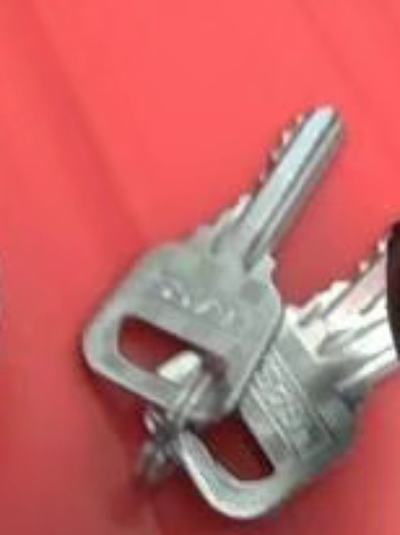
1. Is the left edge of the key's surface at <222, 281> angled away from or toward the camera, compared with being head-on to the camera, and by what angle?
Toward by 4 degrees.
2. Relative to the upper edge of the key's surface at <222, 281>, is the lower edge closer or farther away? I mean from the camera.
Closer.
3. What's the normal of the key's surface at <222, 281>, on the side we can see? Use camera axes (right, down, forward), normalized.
(0.04, -0.51, -0.86)
